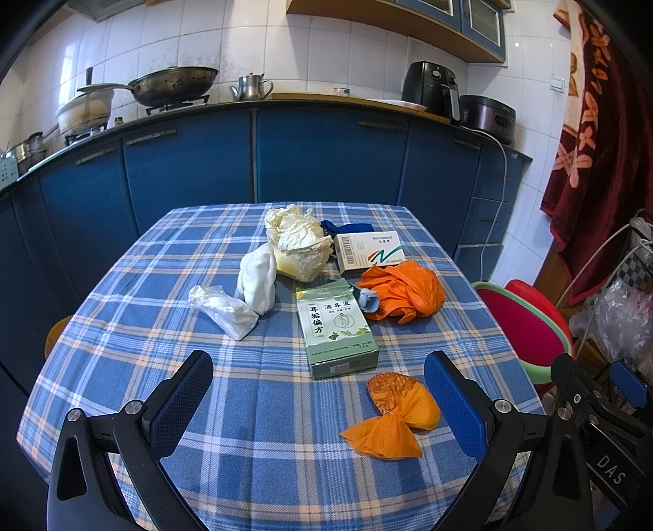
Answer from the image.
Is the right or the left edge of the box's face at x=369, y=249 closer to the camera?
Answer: the left edge
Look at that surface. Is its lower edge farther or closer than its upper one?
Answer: closer
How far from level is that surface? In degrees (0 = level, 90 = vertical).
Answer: 36 degrees
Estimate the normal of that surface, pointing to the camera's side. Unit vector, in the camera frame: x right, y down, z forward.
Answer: [0.22, -0.36, -0.91]
